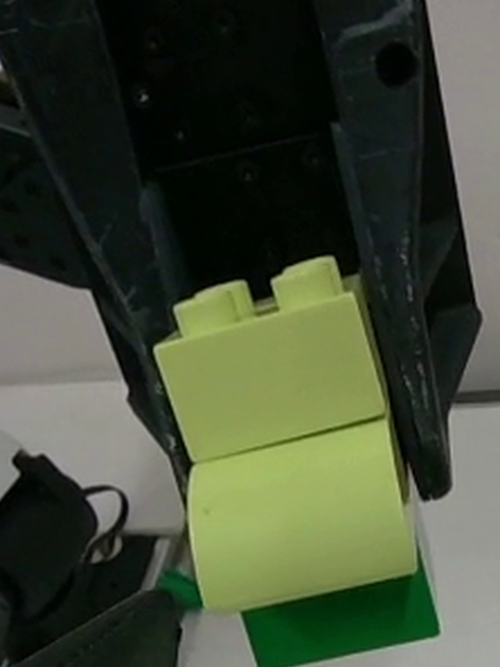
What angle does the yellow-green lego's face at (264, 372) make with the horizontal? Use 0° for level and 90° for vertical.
55°
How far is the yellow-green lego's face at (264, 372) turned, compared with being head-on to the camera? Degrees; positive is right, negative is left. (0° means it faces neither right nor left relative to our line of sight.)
-11
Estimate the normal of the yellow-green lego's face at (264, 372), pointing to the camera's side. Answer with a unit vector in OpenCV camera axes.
x=-0.20, y=0.00, z=-0.98
